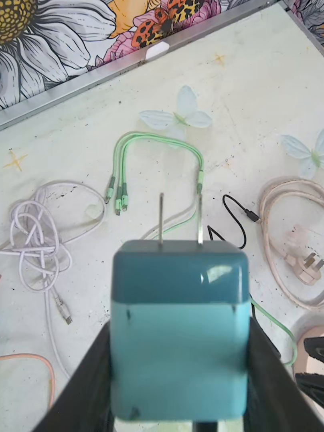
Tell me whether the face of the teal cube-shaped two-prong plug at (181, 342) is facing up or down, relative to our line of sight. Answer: down
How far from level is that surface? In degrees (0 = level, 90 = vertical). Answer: 21 degrees
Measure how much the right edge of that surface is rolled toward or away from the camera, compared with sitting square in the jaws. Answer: 2 degrees away
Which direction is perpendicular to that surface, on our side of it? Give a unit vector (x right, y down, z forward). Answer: [-0.01, 0.13, -0.99]
